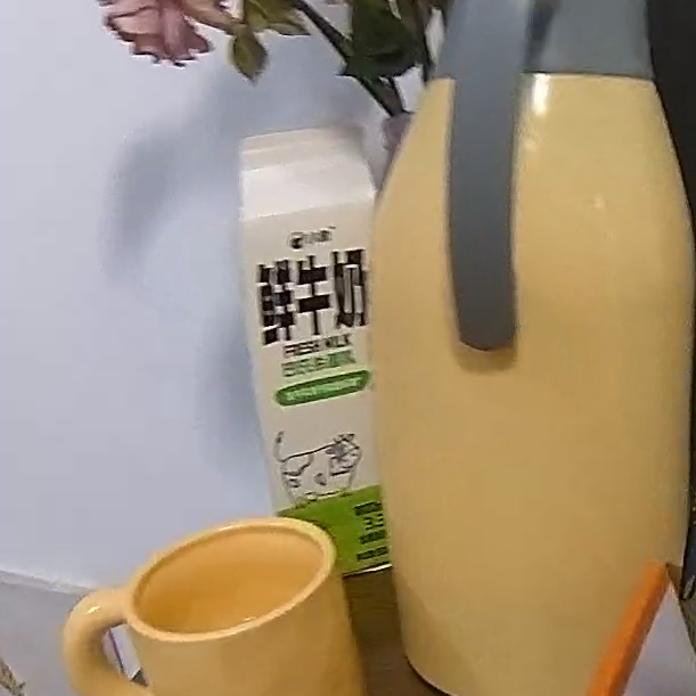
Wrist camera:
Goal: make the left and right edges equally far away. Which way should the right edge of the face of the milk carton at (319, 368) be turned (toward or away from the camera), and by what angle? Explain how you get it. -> Normal (right, down, forward): (0.11, 0.20, -0.97)
Result: Turn it 5° toward the camera.
